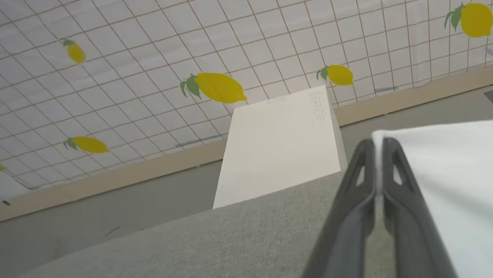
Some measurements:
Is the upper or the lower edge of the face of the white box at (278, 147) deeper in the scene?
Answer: The upper edge.
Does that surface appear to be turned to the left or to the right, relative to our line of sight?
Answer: To the left.
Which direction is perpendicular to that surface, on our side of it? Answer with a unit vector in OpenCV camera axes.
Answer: (-0.43, -0.68, -0.59)
